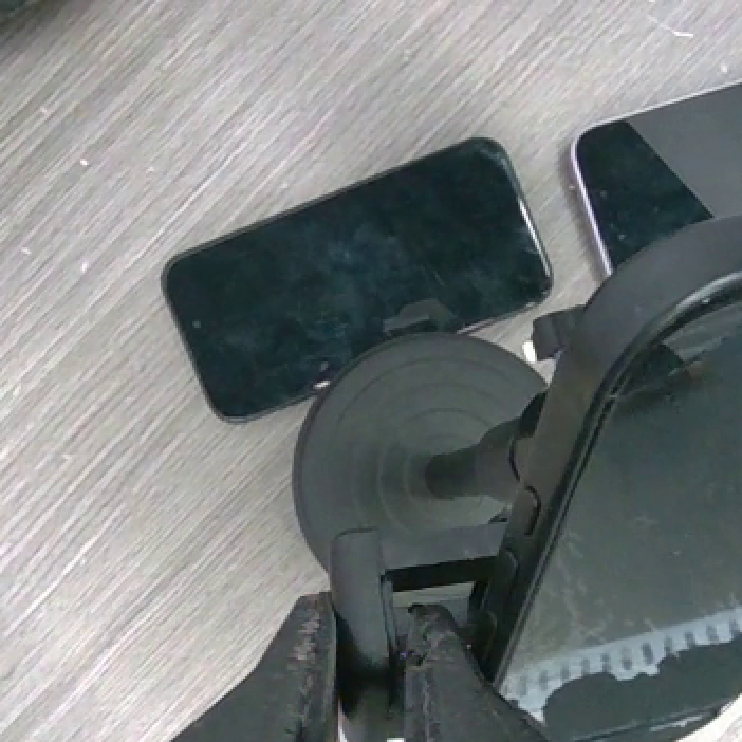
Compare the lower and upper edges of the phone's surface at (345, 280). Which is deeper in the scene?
Upper
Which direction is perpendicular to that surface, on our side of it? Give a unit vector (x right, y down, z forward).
(0.00, -0.14, -0.99)
